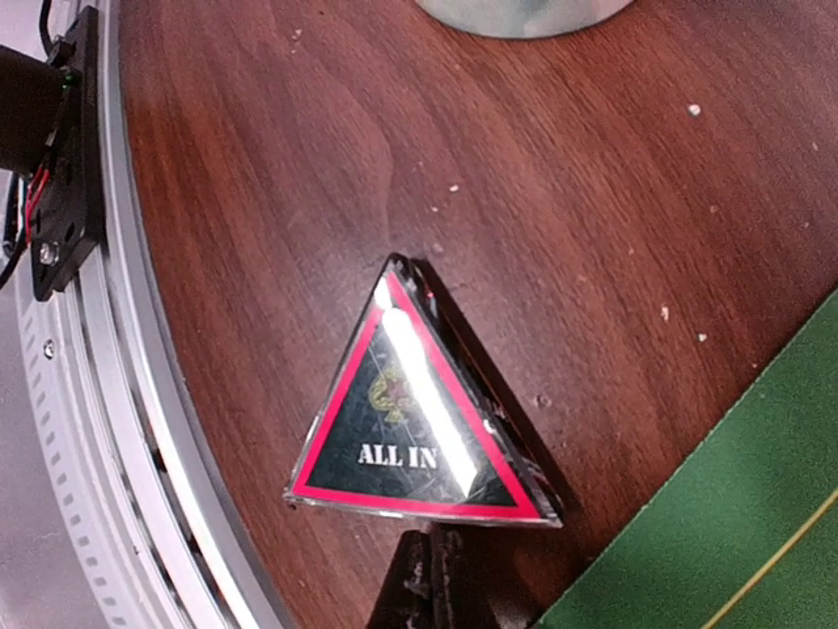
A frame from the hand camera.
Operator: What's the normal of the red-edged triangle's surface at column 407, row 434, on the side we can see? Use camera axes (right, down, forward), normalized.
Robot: (-0.34, -0.04, -0.94)
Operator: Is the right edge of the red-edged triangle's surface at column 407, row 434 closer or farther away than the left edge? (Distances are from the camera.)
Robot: closer
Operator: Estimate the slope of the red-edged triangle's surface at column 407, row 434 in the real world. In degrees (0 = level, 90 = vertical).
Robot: 1 degree
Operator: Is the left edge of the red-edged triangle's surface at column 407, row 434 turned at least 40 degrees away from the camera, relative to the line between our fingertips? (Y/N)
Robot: N
